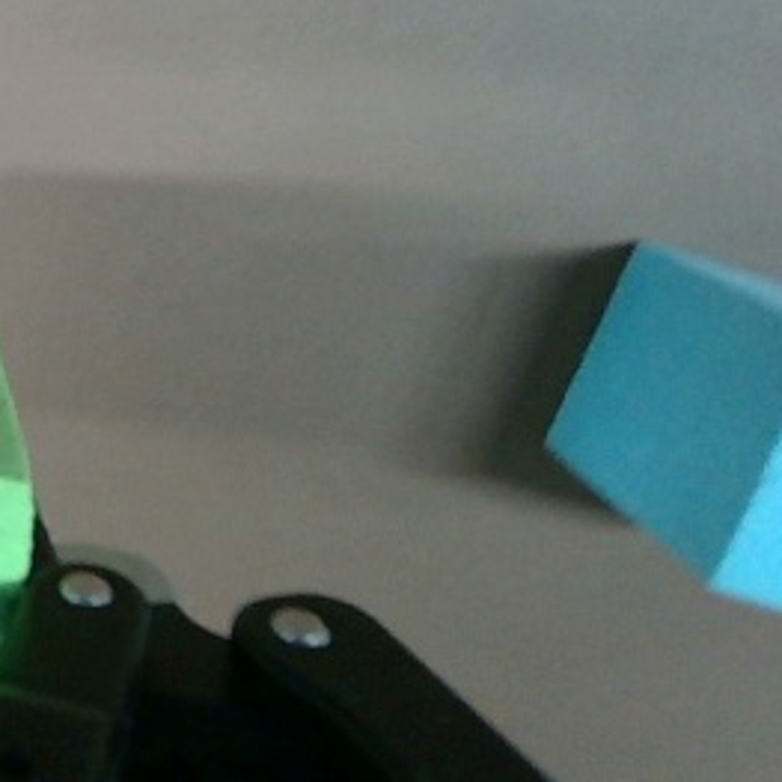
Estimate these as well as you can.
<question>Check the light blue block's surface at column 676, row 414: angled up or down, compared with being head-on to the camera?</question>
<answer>Up</answer>
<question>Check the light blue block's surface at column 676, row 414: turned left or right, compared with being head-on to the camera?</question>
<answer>Left</answer>
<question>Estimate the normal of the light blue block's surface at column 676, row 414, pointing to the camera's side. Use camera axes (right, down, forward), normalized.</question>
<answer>(-0.86, -0.25, -0.44)</answer>
